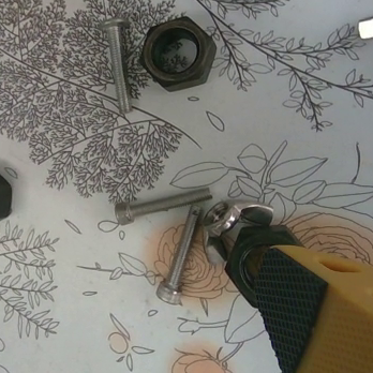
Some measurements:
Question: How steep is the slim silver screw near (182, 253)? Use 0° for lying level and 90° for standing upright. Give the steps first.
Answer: Ends: upper (196, 205); lower (166, 302)
Axis, lower to upper (right, down, forward): [0.30, -0.95, -0.05]
Up: [-0.16, 0.06, -0.98]
Result: 3 deg

